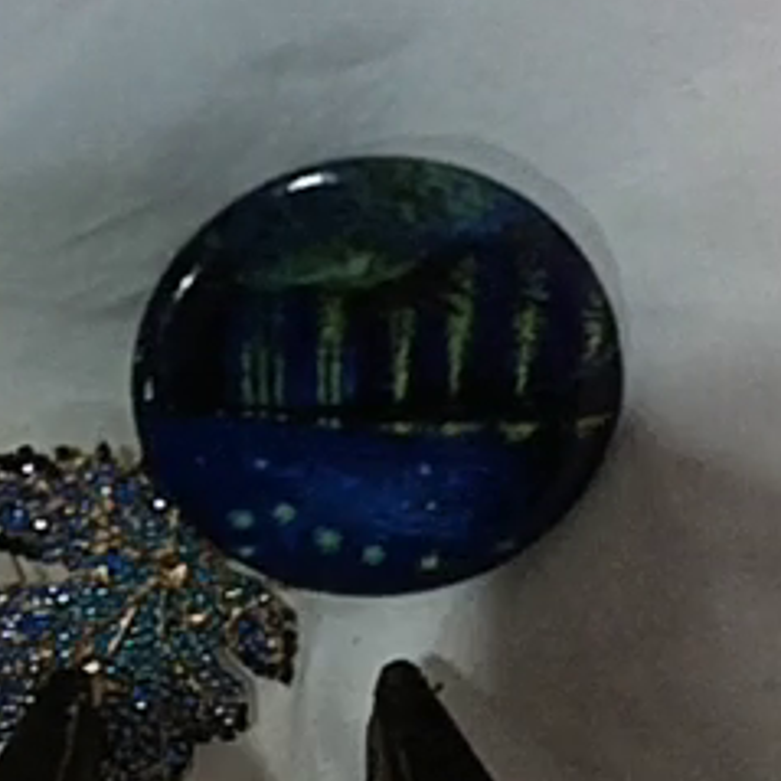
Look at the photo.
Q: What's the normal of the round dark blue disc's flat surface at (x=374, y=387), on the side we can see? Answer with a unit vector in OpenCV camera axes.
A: [-0.10, 0.01, -0.99]
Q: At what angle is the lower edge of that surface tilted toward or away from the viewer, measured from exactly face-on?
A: 1 degree away from the viewer
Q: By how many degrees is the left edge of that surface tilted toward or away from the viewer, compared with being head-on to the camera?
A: 7 degrees away from the viewer
